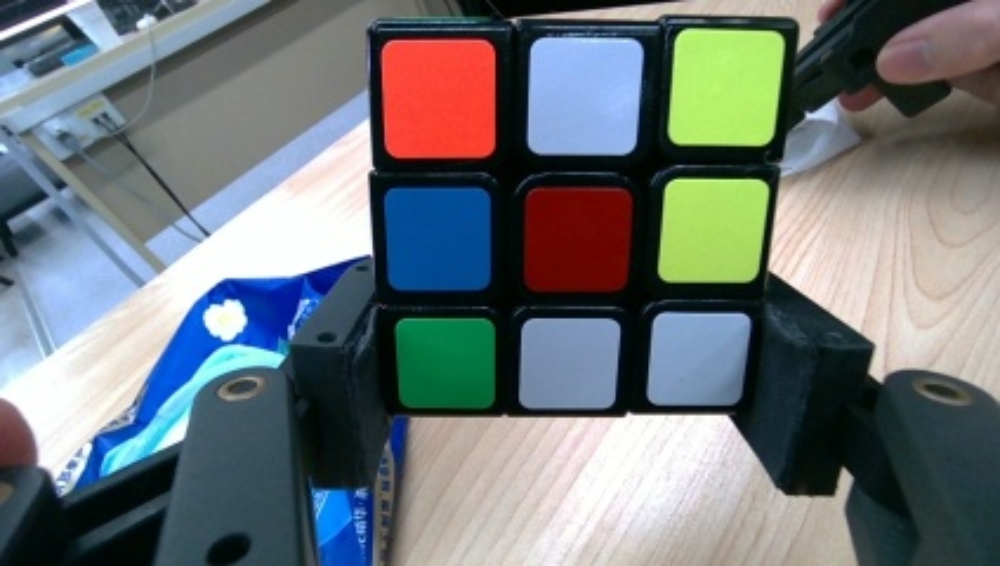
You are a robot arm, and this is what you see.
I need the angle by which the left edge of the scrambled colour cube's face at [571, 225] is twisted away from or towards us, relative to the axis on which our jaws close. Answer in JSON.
{"direction": "away", "degrees": 1}
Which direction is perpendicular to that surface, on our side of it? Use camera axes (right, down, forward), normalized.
[-0.02, 0.24, -0.97]
